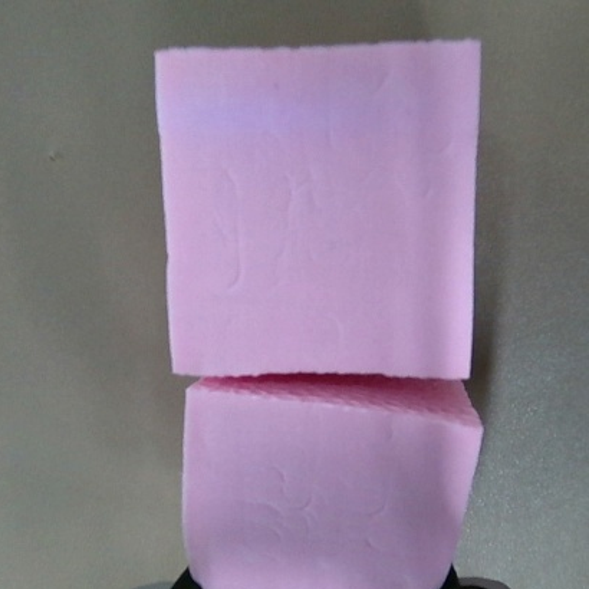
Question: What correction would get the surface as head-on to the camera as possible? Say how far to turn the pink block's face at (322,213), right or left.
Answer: Turn it right by 6 deg.

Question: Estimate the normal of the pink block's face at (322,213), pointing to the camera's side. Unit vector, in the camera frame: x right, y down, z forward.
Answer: [-0.16, 0.06, -0.99]

